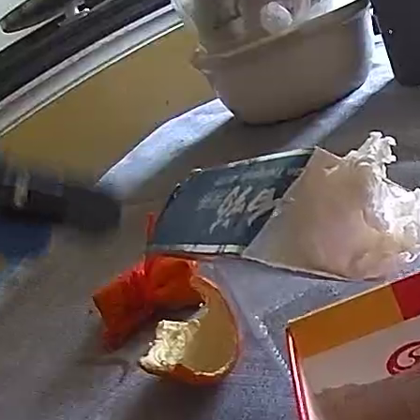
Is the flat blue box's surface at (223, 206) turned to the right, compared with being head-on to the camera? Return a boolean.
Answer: false
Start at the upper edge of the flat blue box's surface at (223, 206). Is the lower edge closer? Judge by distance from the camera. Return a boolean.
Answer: true
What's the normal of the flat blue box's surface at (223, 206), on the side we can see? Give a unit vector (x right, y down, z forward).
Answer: (-0.74, -0.59, -0.33)
